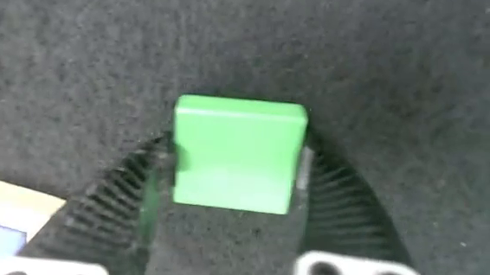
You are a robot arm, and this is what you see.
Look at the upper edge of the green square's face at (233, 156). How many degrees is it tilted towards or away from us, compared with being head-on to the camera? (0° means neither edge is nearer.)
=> 37 deg towards us
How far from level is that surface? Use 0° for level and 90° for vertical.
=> 3 deg
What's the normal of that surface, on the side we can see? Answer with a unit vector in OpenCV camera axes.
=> [-0.01, 0.56, -0.83]
